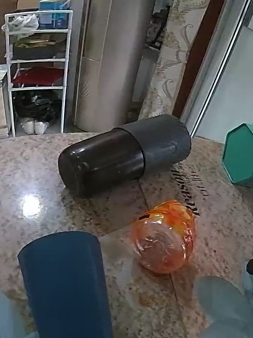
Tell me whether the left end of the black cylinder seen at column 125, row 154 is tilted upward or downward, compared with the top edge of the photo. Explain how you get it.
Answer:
Ends: left column 63, row 181; right column 188, row 132
Result: downward
